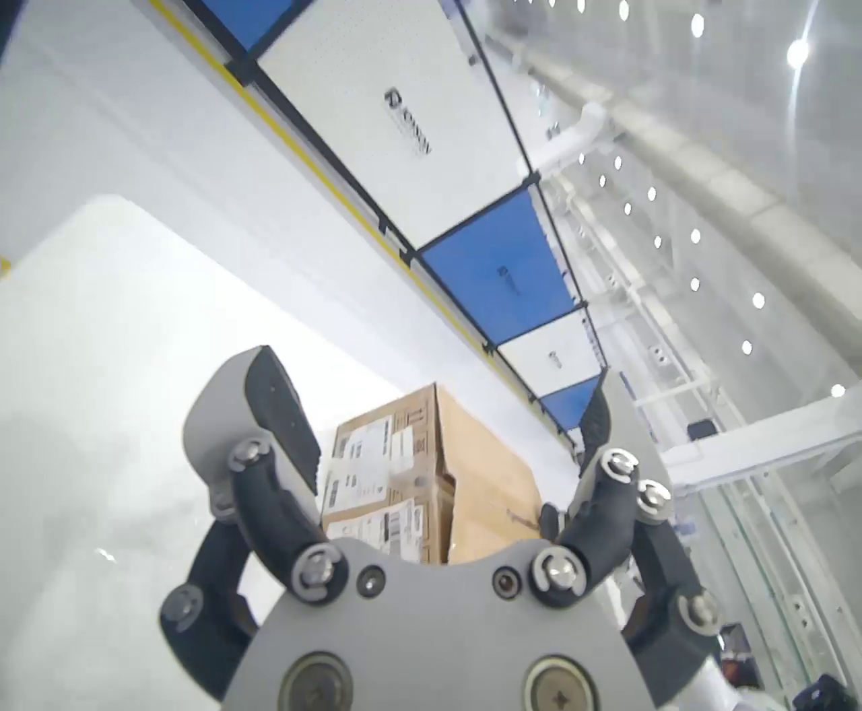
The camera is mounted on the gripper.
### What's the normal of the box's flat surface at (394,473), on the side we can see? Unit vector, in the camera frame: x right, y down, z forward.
x=-0.57, y=-0.57, z=-0.60

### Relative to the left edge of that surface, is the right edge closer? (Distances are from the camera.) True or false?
True

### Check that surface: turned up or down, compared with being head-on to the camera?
Up

